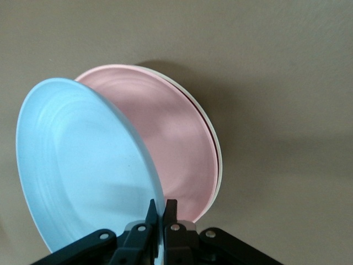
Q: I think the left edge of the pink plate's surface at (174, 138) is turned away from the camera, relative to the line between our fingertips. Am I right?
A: Yes.
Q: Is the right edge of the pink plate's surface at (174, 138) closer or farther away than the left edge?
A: Closer.
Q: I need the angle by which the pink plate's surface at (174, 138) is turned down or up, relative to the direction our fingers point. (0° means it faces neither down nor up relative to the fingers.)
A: Down by 11 degrees.
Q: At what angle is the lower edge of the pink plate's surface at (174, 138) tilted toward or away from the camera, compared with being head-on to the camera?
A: Away by 19 degrees.
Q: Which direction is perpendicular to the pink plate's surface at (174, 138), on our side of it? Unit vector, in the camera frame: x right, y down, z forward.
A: [-0.39, 0.28, -0.88]
